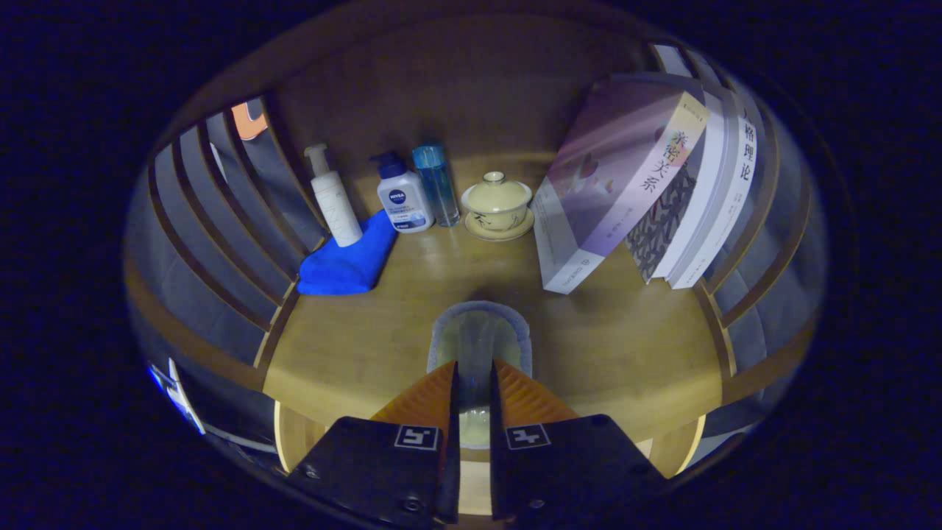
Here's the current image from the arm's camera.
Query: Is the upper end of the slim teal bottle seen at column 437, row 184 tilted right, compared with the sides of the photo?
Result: no
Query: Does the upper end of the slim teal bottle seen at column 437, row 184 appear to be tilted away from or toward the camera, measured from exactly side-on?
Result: toward
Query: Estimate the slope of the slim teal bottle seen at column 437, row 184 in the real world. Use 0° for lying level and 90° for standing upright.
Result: 87 deg
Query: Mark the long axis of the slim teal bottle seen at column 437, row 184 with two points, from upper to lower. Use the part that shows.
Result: column 424, row 144 and column 450, row 226
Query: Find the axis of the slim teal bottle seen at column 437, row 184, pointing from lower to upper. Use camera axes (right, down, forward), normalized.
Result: x=-0.16, y=-0.62, z=-0.77
